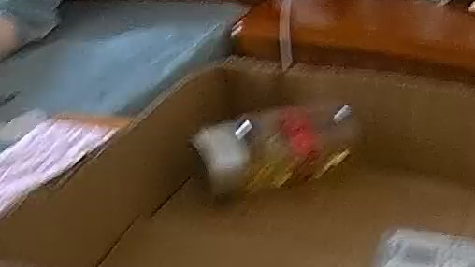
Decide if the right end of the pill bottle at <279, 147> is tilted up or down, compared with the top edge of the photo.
up
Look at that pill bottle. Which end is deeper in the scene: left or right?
right
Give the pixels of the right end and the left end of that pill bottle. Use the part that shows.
<358, 128> and <200, 169>
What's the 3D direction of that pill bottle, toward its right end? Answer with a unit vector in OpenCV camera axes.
x=0.90, y=-0.25, z=0.35
